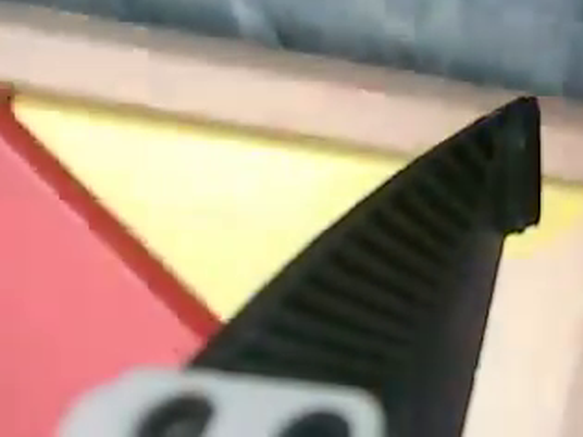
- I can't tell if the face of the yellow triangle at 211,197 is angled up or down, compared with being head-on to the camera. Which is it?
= down
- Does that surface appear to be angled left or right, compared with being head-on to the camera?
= left
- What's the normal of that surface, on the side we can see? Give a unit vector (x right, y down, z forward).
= (-0.35, 0.58, -0.74)
